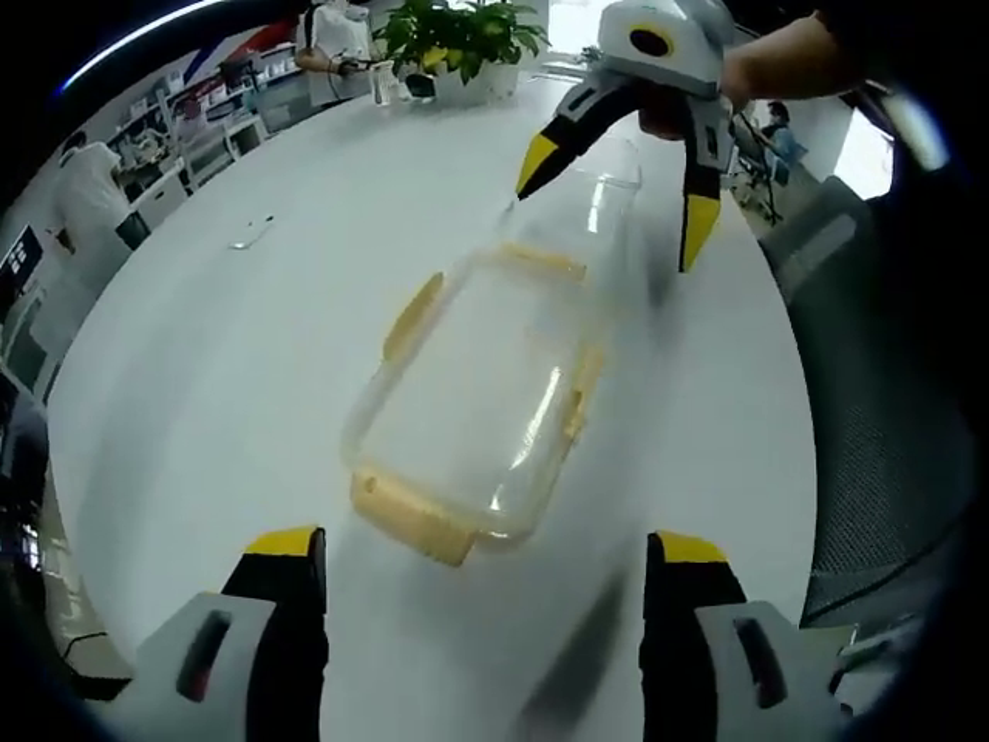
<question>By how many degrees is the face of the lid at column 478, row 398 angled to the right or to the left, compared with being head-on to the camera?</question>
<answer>3° to the left</answer>
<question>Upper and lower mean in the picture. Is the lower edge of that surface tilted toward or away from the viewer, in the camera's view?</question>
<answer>toward the viewer</answer>
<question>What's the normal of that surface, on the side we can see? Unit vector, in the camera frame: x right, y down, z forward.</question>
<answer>x=0.00, y=-0.53, z=-0.85</answer>
